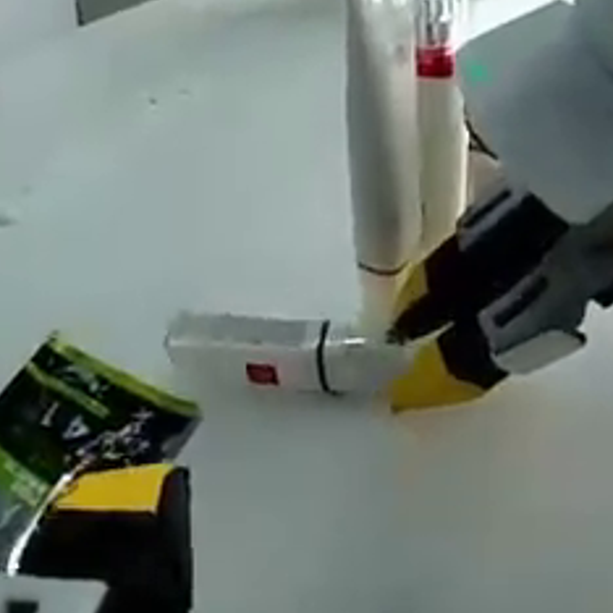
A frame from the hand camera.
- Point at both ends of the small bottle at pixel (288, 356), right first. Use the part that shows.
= (411, 370) and (166, 337)
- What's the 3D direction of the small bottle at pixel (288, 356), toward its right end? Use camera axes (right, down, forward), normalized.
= x=0.96, y=0.09, z=-0.27
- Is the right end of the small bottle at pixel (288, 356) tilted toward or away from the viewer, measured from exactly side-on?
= Toward
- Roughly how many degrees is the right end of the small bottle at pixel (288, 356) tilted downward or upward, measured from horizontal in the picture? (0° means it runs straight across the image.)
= 8° down
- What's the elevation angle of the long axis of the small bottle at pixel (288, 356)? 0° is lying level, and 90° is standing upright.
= 1°
